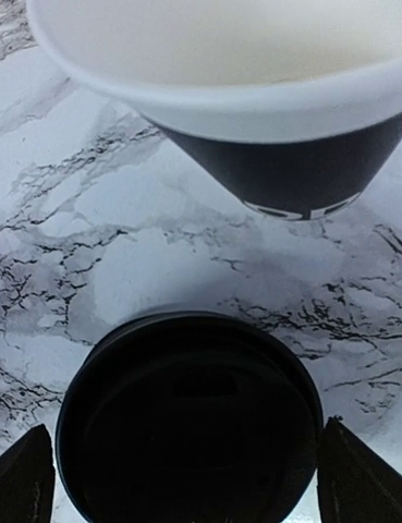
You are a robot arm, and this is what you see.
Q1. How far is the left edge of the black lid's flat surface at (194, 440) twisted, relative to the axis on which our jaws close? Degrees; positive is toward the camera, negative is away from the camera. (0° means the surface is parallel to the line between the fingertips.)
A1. 1

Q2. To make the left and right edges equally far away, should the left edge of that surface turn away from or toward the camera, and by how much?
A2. turn it away from the camera by 3°

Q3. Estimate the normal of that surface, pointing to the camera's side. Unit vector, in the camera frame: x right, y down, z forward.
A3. [0.06, -0.10, -0.99]

